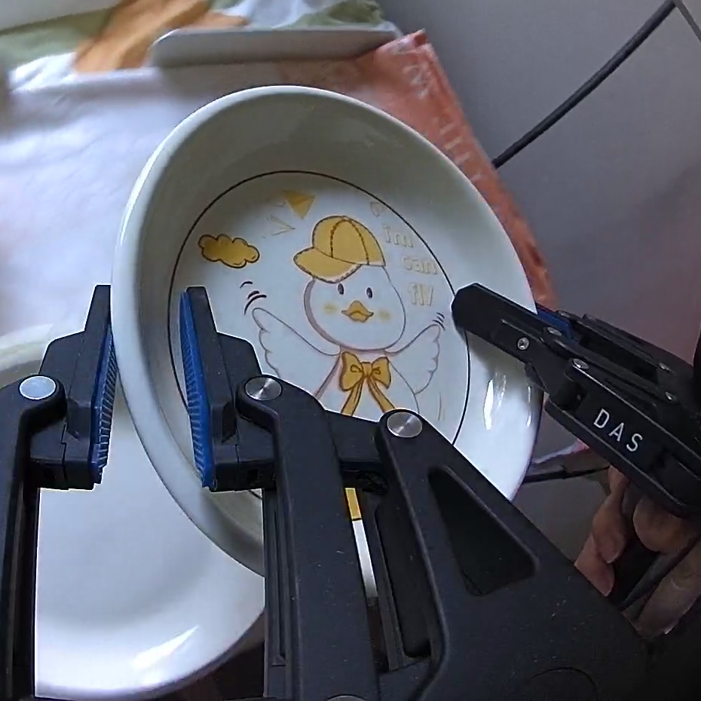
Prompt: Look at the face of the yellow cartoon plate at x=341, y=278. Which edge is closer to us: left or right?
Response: left

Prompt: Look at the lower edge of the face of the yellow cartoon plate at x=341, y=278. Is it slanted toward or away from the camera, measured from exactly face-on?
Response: toward

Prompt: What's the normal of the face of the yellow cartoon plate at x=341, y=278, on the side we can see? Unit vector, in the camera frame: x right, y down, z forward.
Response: x=0.59, y=-0.13, z=-0.80

